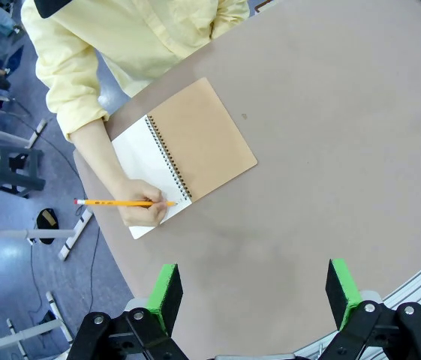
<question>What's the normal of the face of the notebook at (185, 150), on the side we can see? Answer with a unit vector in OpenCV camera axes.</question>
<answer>x=-0.29, y=-0.12, z=-0.95</answer>
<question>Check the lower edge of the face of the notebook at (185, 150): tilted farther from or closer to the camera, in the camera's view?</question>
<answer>Closer to the camera.</answer>
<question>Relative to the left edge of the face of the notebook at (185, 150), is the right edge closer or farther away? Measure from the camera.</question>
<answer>Closer.</answer>
